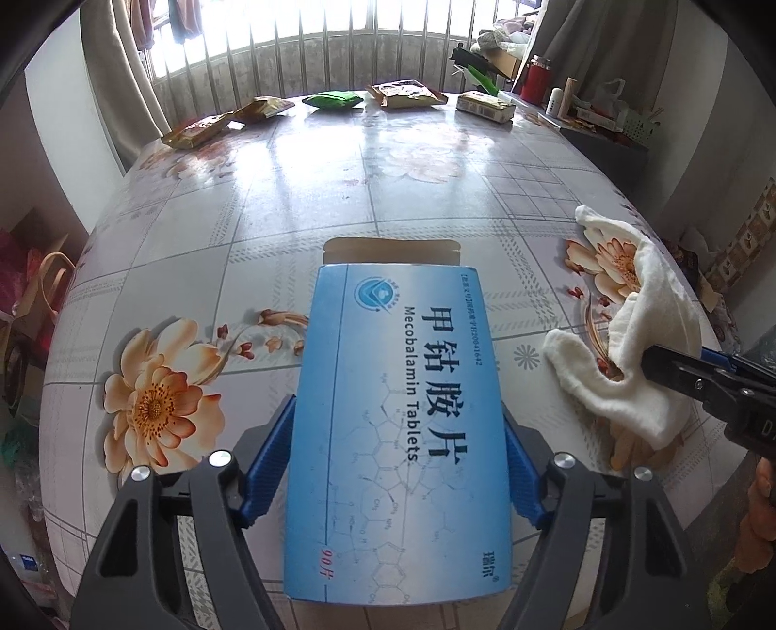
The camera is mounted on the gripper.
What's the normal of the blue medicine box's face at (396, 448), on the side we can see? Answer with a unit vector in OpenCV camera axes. [0.02, -0.61, -0.79]
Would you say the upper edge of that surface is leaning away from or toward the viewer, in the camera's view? Away.
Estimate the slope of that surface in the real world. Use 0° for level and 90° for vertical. 4°.
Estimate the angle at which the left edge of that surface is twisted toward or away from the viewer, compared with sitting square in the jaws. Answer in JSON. {"direction": "none", "degrees": 0}
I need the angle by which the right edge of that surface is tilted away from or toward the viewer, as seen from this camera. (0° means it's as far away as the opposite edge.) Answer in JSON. {"direction": "away", "degrees": 3}
